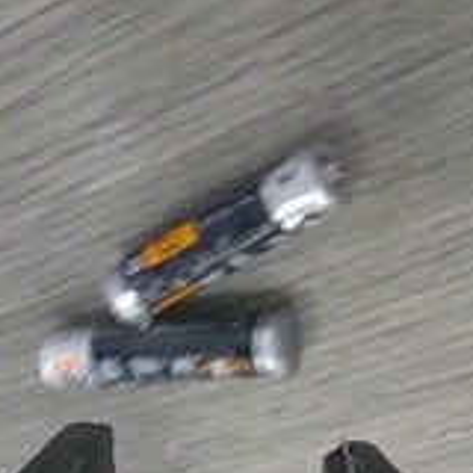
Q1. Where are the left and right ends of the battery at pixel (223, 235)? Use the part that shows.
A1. (105, 304) and (342, 166)

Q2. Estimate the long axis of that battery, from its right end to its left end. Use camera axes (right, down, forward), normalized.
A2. [-0.73, 0.42, 0.54]

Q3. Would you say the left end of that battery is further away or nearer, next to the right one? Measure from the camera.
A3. further away

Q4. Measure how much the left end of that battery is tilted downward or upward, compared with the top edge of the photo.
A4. downward by 30 degrees

